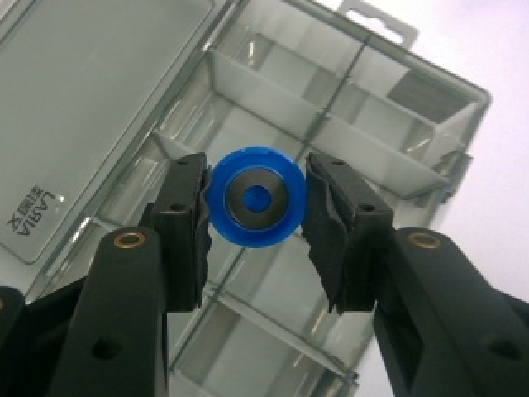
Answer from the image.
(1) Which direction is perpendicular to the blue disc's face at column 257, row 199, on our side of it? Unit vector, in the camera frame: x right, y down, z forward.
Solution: [0.08, 0.22, -0.97]
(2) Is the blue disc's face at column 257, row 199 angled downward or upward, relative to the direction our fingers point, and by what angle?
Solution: Up by 5 degrees.
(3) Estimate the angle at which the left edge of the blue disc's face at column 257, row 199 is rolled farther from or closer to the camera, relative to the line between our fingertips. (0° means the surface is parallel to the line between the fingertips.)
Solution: 0 degrees.
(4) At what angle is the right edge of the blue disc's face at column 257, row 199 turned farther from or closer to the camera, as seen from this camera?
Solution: Farther by 4 degrees.
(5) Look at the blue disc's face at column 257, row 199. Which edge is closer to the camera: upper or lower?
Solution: Upper.
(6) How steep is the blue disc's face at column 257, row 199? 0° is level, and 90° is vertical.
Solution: 23 degrees.
